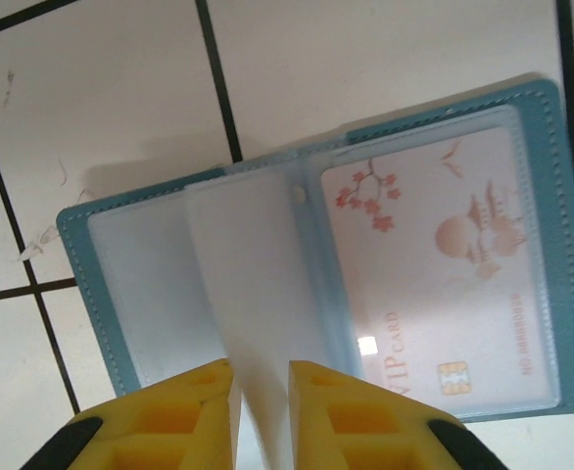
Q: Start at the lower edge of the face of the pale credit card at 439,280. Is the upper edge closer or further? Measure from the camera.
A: Closer.
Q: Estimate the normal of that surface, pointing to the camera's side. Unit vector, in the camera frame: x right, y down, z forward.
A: (-0.11, 0.16, -0.98)
